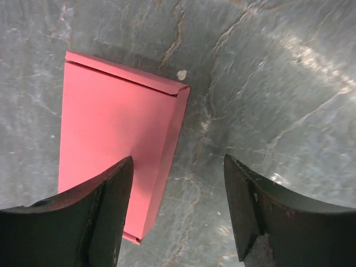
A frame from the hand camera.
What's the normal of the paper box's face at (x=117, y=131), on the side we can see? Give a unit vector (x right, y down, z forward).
x=-0.30, y=0.31, z=-0.90

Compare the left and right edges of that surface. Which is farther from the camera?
Left

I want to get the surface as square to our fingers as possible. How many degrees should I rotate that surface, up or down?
Turn it 31° down

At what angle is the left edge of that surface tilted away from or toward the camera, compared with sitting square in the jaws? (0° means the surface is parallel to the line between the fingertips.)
17° away

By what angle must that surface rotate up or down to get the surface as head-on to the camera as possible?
Turn it 21° up

